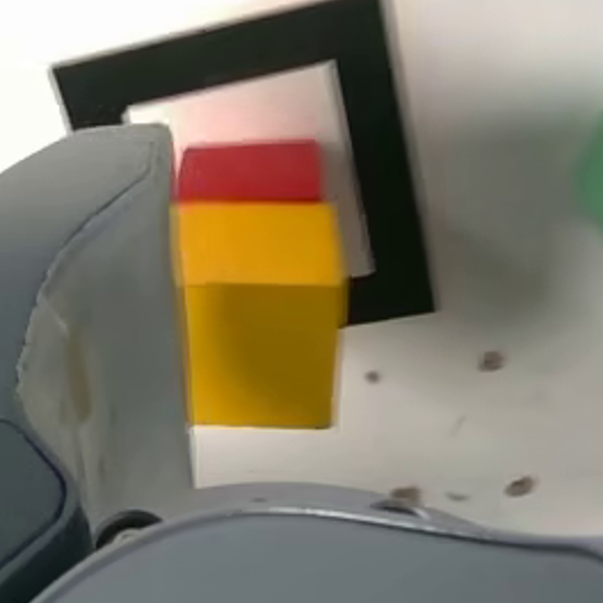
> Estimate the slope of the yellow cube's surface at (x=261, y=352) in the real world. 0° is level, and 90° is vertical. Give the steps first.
Normal (right, down, forward): [-0.01, 0.55, -0.84]
Up: [0.02, 0.53, -0.85]
Result: 2 degrees
